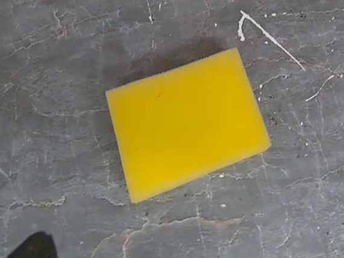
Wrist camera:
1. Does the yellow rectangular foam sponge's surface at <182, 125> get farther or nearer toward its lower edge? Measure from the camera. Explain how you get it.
Normal (right, down, forward): (-0.01, -0.16, -0.99)
Result: Nearer
